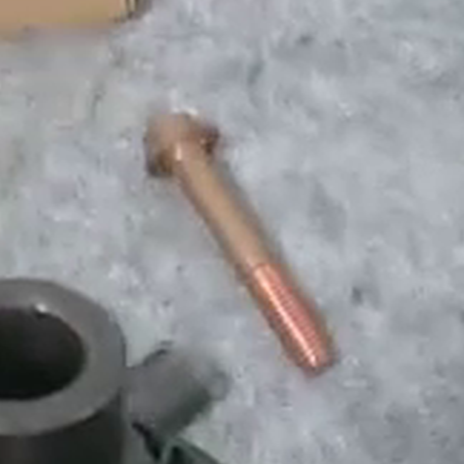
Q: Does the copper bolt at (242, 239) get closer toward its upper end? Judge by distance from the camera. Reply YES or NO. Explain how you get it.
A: Ends: upper (159, 113); lower (327, 367)
Axis, lower to upper (right, down, forward): [-0.50, -0.77, 0.40]
Result: NO
